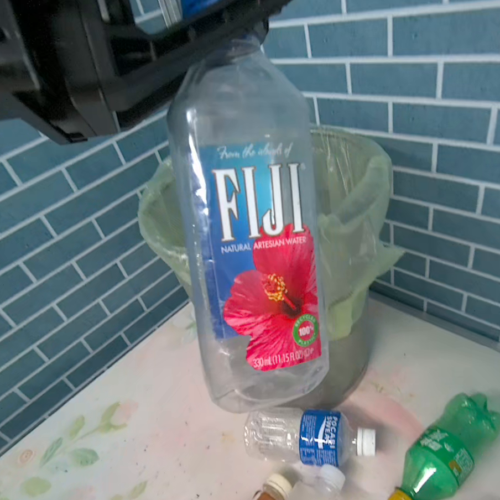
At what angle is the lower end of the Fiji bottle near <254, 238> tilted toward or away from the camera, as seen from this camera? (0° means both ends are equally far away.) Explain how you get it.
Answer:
Ends: lower <271, 407>; upper <235, 33>
Axis, upper to lower (right, down, forward): x=0.10, y=0.99, z=0.08
Result: 3° away from the camera.
